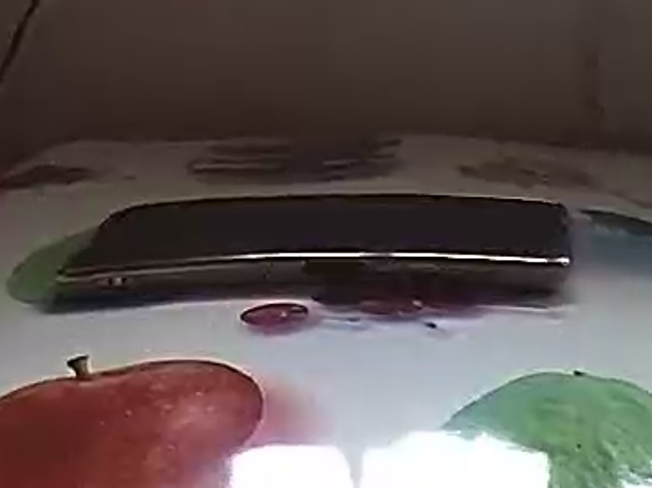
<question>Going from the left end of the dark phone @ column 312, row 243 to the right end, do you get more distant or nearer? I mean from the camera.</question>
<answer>Nearer.</answer>
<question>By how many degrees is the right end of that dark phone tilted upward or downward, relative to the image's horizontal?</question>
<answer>Up by 1°.</answer>
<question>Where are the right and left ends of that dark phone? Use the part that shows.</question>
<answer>column 572, row 253 and column 53, row 261</answer>
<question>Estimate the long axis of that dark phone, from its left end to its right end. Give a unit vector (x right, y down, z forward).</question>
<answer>x=0.99, y=0.04, z=-0.13</answer>
